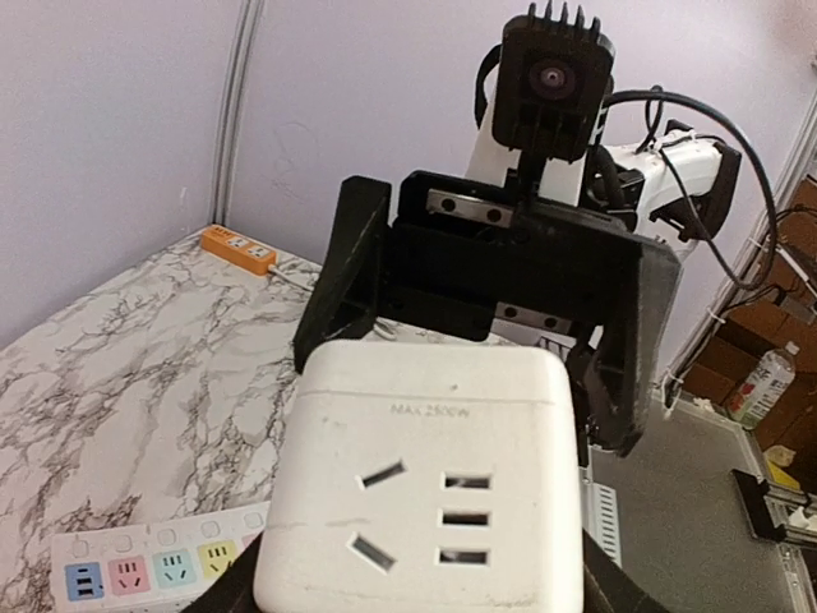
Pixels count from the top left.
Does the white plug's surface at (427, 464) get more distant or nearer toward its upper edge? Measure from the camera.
More distant.
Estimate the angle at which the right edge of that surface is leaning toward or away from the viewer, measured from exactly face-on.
Toward by 3 degrees.
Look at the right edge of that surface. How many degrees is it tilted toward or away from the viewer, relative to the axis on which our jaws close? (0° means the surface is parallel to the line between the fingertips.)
Toward by 3 degrees.
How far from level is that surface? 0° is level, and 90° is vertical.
26 degrees.
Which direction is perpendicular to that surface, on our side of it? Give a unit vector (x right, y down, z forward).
[-0.08, -0.65, -0.76]
